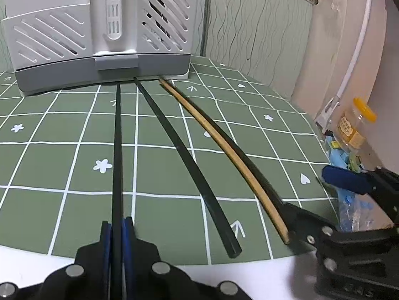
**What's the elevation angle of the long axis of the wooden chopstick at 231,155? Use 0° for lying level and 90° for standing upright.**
0°

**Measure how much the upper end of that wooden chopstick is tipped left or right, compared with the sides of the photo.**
39° left

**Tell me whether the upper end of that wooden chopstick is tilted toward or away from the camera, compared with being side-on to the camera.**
Away

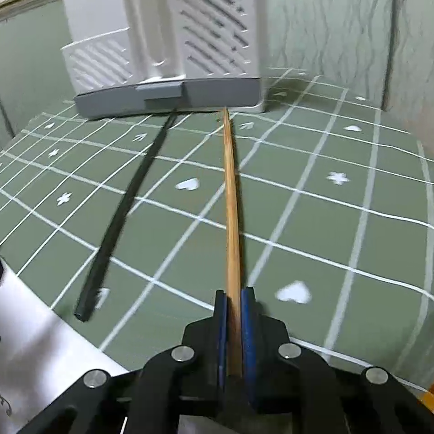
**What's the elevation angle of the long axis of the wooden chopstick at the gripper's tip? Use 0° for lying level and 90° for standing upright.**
2°

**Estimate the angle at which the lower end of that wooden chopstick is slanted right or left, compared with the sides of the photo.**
2° right

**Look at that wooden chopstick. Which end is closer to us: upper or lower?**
Lower

